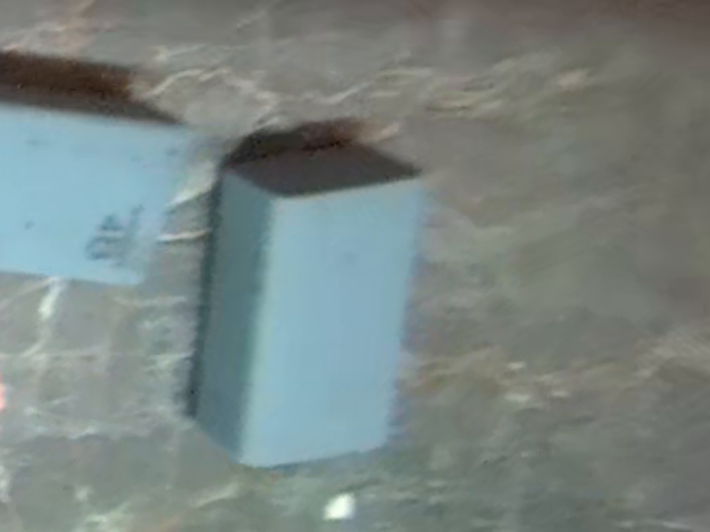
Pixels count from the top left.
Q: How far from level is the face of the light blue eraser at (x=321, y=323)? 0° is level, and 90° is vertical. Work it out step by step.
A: Normal (right, down, forward): [0.72, 0.44, -0.54]
Up: [0.73, 0.44, -0.53]
Result: 1 degree
